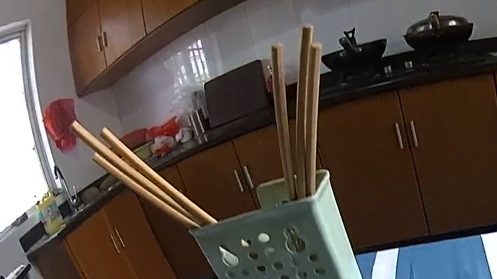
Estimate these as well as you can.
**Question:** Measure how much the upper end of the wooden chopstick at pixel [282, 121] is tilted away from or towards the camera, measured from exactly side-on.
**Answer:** 31° towards the camera

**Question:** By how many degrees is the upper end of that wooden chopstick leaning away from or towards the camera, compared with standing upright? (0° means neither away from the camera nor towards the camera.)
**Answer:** 25° towards the camera

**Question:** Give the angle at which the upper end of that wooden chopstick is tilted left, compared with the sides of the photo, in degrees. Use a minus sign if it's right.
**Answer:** 6

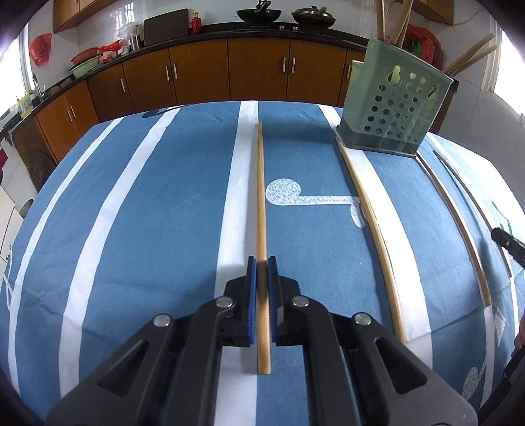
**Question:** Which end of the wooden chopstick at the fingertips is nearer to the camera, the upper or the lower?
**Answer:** The lower end

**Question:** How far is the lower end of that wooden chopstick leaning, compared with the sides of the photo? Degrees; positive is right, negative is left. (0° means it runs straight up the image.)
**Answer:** 1

